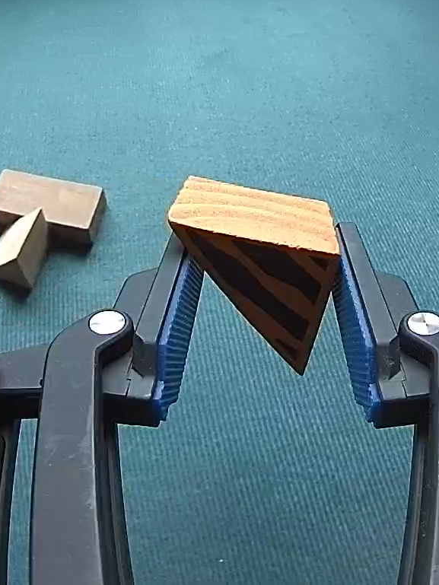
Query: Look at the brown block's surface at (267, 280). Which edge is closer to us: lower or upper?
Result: Upper.
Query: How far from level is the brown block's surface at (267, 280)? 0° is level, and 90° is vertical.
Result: 73 deg.
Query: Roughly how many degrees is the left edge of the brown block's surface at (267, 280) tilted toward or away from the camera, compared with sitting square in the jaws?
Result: 7 deg away.
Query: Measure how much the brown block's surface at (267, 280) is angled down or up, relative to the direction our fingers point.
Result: 7 deg down.
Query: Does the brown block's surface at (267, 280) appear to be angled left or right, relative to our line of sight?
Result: Left.
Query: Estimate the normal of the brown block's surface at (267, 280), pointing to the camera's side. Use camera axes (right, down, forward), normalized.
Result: (-0.19, 0.69, -0.70)
